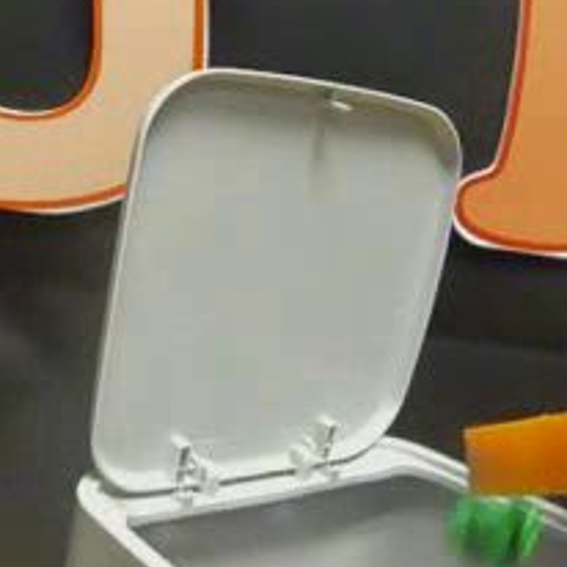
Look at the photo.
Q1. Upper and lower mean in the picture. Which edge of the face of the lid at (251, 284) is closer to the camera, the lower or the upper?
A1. the upper edge

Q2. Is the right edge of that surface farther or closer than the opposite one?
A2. farther

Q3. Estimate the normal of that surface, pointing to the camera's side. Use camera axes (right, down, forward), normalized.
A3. [0.66, 0.26, -0.70]

